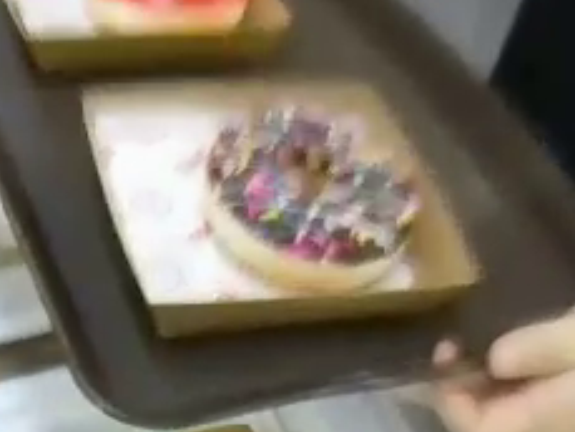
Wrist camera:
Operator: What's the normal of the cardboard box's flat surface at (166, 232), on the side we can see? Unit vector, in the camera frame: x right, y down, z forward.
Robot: [0.17, -0.71, -0.68]
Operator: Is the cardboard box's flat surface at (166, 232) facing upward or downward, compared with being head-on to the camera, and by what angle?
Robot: 45 deg up
